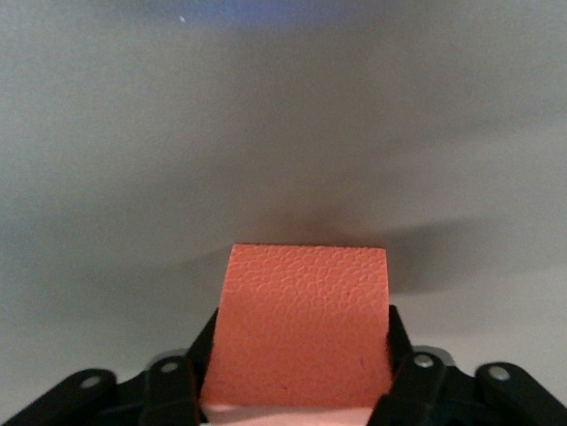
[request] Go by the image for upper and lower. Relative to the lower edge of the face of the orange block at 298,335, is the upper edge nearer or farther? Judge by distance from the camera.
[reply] farther
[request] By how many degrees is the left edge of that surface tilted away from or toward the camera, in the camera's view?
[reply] 1° away
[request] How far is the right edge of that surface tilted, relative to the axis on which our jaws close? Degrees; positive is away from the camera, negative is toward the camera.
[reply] 4
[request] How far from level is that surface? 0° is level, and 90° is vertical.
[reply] 79°
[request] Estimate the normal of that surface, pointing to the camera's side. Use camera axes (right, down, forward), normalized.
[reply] x=-0.04, y=-0.58, z=-0.81
